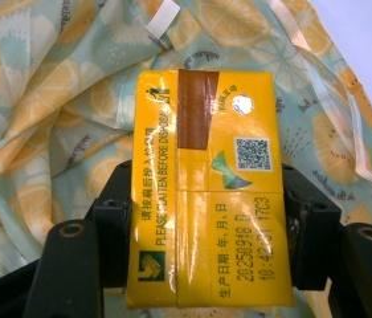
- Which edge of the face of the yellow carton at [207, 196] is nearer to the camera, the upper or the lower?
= The lower edge
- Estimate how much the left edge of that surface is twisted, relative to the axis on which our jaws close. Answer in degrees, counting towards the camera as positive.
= 0
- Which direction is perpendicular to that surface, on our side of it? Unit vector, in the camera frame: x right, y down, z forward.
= (0.04, -0.27, -0.96)
